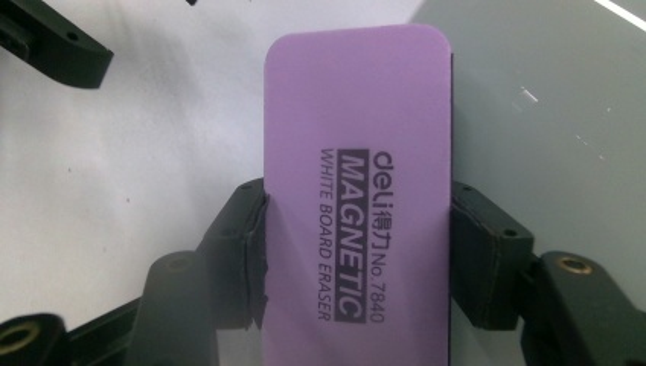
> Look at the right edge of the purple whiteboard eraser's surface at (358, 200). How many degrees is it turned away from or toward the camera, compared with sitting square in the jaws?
Toward by 10 degrees
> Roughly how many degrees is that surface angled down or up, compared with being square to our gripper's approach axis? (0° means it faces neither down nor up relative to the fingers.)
Up by 19 degrees
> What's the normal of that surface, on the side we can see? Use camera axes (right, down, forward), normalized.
[-0.17, -0.02, -0.99]
